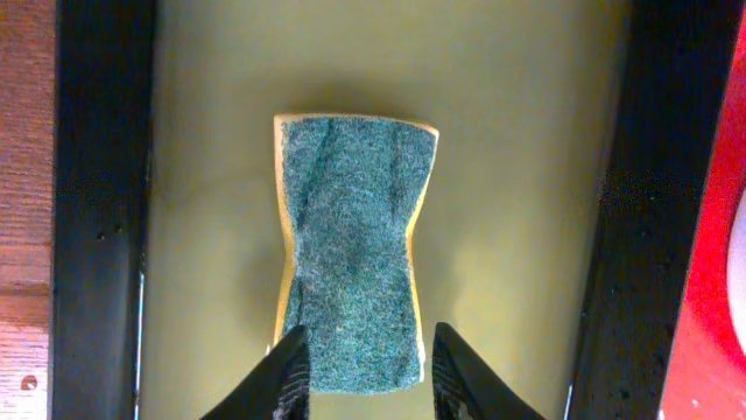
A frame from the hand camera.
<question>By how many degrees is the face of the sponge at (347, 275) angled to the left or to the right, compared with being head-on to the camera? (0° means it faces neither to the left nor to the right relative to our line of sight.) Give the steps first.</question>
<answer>Normal (right, down, forward): [0.13, 0.08, -0.99]
Result: To the right by 4°.</answer>
